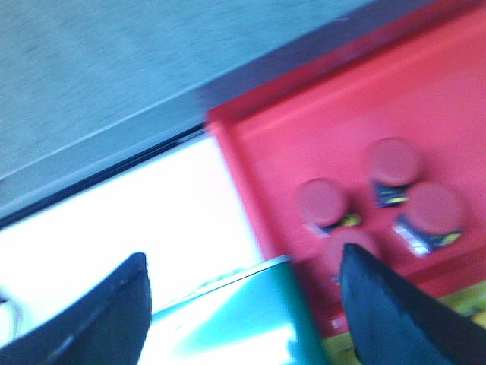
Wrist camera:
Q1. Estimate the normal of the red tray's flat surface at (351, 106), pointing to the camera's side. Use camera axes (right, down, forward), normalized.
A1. [-0.28, -0.29, -0.91]

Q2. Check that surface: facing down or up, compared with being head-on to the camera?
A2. Up

